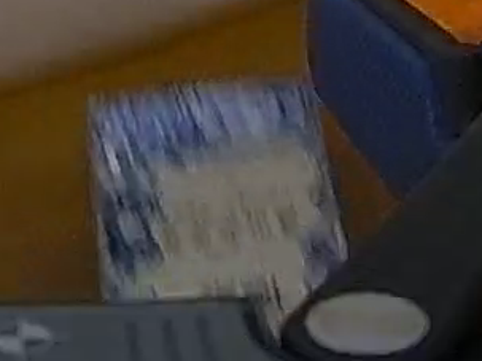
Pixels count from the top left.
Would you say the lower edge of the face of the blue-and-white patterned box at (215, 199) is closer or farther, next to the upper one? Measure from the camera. closer
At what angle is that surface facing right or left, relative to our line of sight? right by 4 degrees
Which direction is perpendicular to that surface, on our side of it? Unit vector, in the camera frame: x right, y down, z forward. (0.07, -0.47, -0.88)
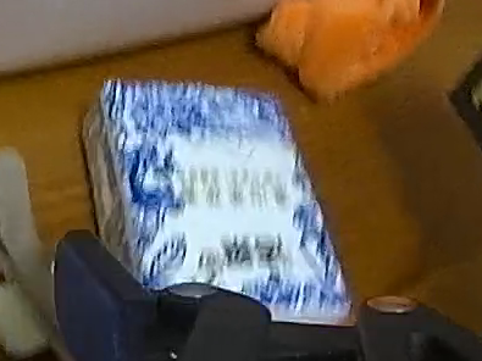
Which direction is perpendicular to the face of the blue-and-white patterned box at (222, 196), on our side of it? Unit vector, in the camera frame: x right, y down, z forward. (0.40, -0.60, -0.69)
